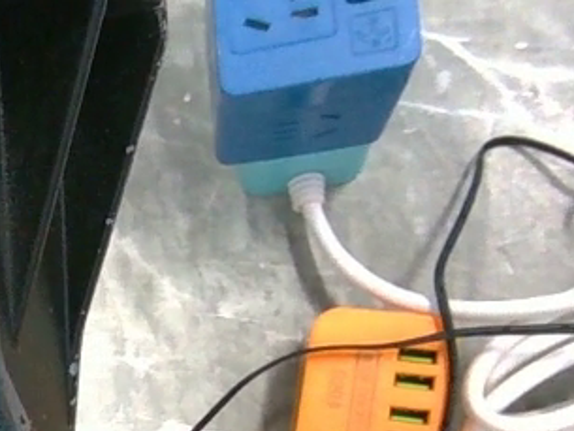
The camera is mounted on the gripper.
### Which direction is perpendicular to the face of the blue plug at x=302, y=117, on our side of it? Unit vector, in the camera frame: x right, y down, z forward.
[0.12, 0.94, -0.33]

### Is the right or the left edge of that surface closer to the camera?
left

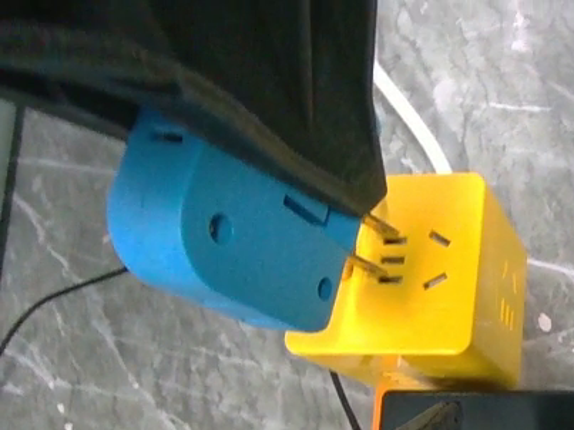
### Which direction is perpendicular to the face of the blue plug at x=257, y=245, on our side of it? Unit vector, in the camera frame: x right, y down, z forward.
[0.76, 0.05, -0.65]

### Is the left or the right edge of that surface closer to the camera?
left

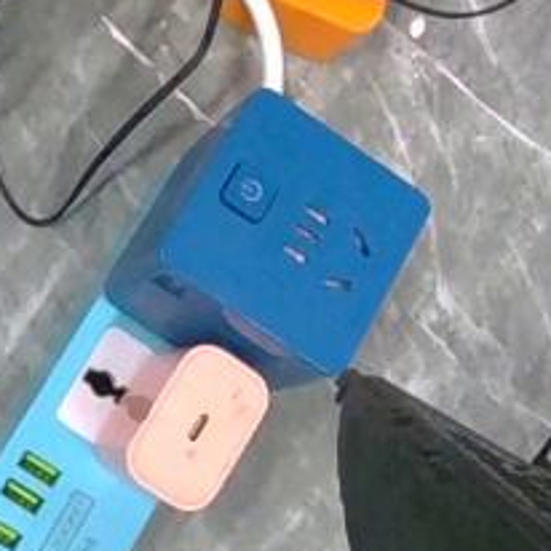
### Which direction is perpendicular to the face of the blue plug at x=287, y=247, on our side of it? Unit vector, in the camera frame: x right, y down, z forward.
[0.37, -0.17, -0.91]

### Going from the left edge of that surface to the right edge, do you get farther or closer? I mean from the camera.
farther

